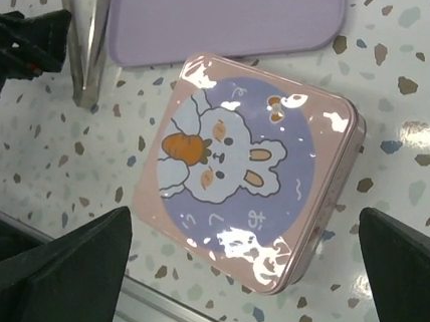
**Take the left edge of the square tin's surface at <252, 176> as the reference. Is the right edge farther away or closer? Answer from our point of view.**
closer

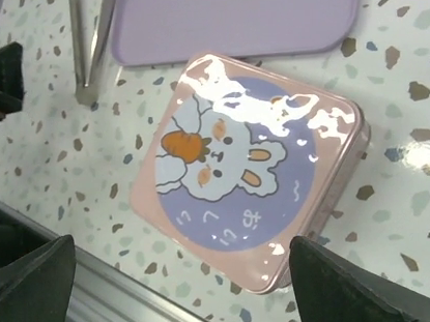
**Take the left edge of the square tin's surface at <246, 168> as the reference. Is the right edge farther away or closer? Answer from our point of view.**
closer

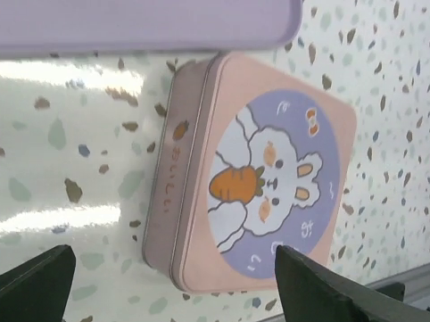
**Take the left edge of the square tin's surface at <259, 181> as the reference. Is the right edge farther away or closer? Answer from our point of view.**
farther away

